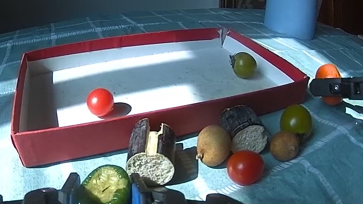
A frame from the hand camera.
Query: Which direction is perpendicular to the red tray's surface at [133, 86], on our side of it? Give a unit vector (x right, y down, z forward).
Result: [0.11, -0.84, -0.53]
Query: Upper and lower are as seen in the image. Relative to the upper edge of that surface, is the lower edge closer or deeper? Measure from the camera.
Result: Closer
